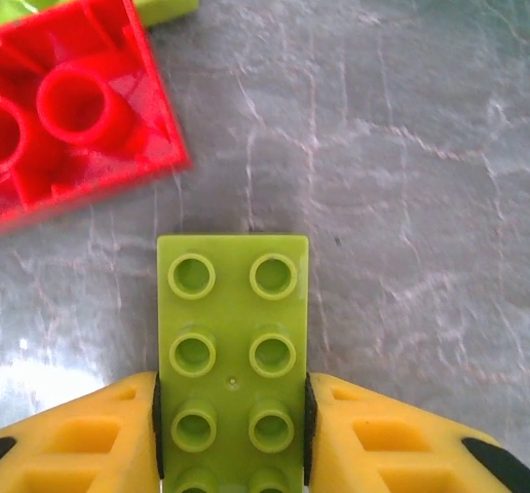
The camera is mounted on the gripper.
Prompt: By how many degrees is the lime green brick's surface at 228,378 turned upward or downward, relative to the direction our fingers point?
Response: upward by 25 deg

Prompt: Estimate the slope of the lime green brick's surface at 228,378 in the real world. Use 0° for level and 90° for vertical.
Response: 4 deg

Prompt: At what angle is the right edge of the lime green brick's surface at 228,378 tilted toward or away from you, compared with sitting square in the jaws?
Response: 0 deg

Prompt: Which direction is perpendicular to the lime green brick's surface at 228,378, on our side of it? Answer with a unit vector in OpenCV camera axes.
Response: (0.08, 0.03, -1.00)

